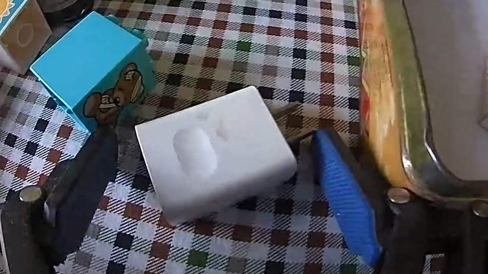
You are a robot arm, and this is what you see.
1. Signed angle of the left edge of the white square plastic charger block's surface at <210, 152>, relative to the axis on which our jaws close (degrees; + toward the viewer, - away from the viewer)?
-3
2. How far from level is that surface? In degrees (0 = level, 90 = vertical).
1 degree
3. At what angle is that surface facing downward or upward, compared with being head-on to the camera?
upward by 20 degrees
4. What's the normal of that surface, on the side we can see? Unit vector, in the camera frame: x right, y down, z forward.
x=0.04, y=-0.38, z=-0.92
